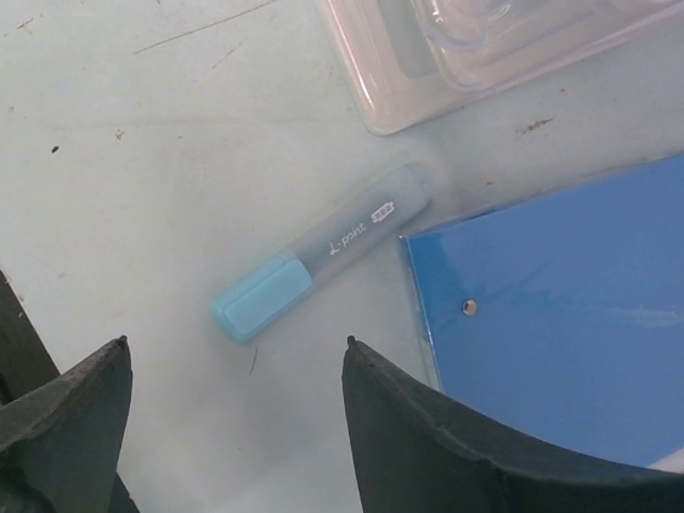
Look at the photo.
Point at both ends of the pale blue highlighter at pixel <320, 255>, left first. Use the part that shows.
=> <220, 327> and <427, 178>
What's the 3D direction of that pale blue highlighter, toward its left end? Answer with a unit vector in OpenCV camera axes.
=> (-0.74, 0.54, -0.40)
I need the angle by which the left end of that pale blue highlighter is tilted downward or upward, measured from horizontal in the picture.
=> down by 36 degrees
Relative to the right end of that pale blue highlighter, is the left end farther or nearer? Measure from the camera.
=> nearer
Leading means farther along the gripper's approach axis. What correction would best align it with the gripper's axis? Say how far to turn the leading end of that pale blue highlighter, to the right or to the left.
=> turn it left by 54 degrees
